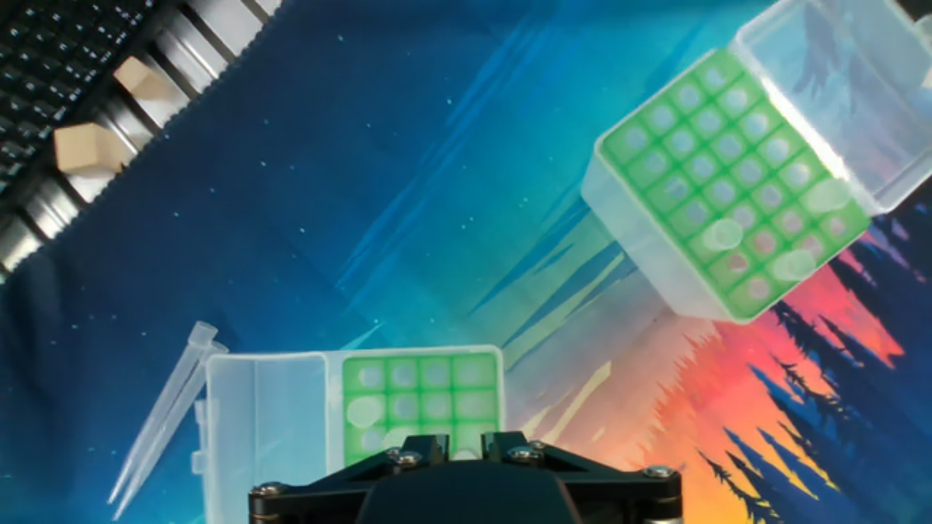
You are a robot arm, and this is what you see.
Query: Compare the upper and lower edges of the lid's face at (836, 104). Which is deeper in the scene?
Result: upper
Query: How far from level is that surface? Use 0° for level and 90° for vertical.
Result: 1°
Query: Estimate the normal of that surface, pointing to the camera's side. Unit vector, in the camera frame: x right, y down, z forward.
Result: x=-0.04, y=-0.08, z=-1.00
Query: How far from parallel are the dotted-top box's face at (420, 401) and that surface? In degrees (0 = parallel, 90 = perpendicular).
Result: 1°
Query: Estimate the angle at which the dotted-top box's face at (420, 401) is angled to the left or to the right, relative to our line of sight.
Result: left by 6°
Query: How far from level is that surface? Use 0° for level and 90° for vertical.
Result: 2°
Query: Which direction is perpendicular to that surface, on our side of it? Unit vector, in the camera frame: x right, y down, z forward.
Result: x=-0.04, y=-0.09, z=-0.99
